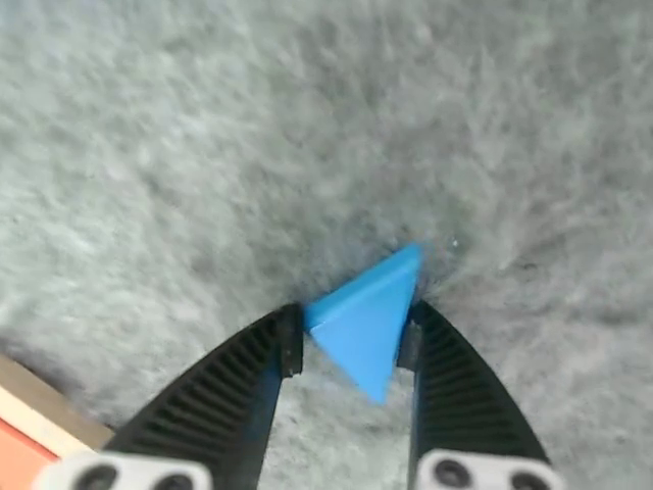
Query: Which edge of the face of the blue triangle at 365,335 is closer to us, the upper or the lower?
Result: The upper edge.
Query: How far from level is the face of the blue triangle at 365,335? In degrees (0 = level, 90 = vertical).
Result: 1°.
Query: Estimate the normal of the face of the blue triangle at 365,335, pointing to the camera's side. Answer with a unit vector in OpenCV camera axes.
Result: [-0.02, 0.45, -0.89]
